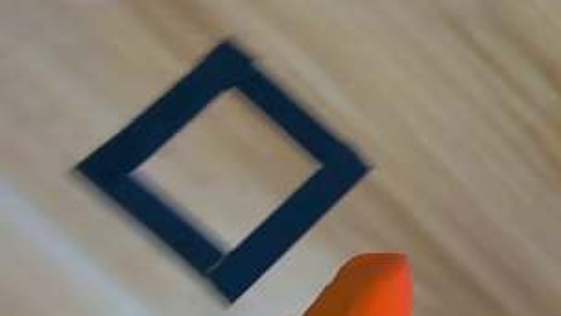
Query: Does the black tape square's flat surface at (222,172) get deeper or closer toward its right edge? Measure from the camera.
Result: closer
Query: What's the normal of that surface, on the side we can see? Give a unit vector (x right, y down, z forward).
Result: x=-0.14, y=-0.23, z=-0.96
